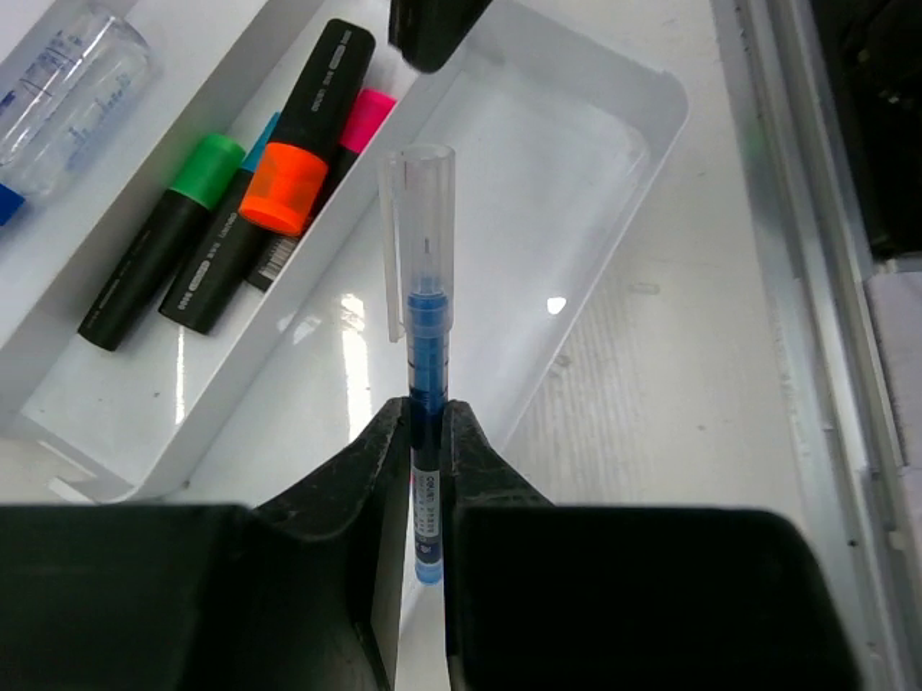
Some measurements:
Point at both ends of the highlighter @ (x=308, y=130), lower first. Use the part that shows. (x=263, y=227) and (x=357, y=25)
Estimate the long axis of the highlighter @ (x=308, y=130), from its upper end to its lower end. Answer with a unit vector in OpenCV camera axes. (-0.30, 0.91, -0.29)
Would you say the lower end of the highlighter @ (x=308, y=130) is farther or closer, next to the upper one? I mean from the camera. Closer
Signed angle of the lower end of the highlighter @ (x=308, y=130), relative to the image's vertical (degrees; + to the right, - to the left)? -25
